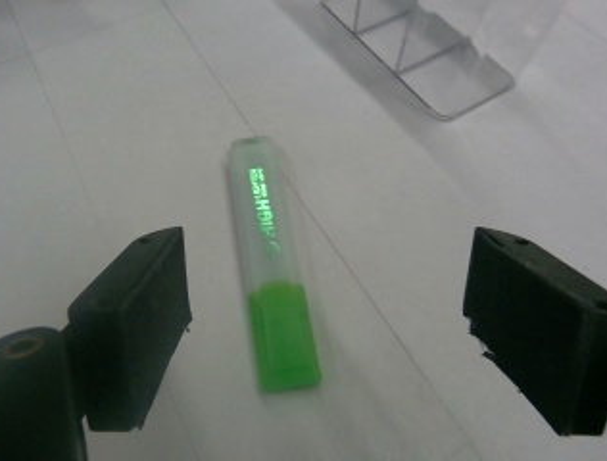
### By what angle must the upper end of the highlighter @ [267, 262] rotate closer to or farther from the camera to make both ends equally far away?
turn it 33° closer to the camera

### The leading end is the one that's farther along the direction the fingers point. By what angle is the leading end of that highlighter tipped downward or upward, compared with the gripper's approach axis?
38° up

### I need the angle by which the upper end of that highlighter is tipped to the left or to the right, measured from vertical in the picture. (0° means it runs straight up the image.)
10° left

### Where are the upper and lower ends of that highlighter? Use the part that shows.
[246, 138] and [290, 391]

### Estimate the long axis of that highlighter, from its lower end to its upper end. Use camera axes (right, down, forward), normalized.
(-0.20, -0.82, 0.54)

